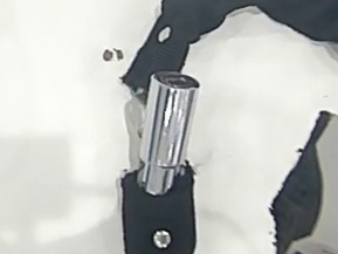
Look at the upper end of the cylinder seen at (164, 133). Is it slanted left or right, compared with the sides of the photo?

Right.

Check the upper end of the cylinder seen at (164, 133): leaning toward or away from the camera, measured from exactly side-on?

Toward.

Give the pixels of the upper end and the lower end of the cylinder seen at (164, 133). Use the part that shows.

(174, 71) and (153, 195)

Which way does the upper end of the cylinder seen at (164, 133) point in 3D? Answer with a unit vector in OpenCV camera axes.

(0.16, -0.90, -0.41)

